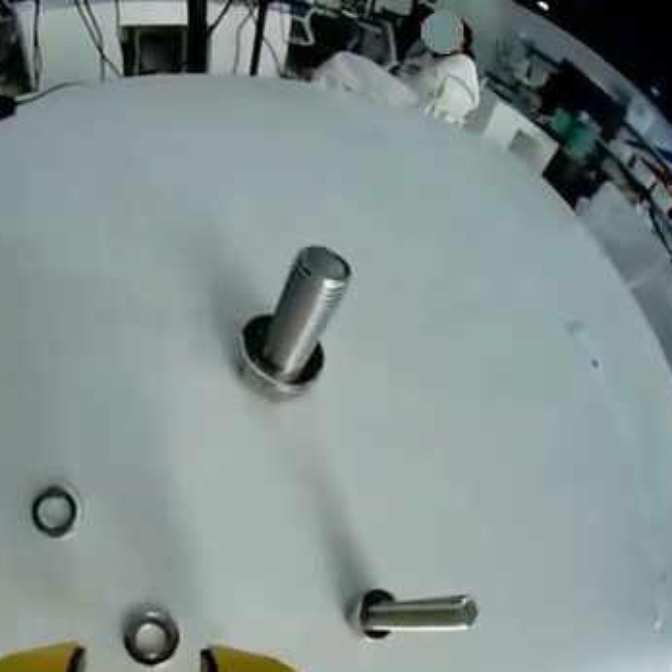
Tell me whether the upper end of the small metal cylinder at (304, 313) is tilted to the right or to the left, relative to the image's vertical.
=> right
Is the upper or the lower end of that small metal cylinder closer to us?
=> upper
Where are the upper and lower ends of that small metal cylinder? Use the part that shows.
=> (331, 251) and (276, 375)
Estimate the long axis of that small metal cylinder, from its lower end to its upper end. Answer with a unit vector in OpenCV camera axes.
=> x=0.39, y=-0.65, z=-0.65
